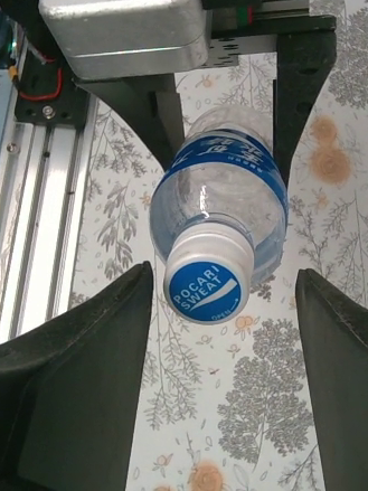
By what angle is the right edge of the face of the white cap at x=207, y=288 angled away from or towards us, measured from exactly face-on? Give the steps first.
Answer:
Normal (right, down, forward): (-0.09, 0.43, -0.90)
Result: Towards us by 3 deg.
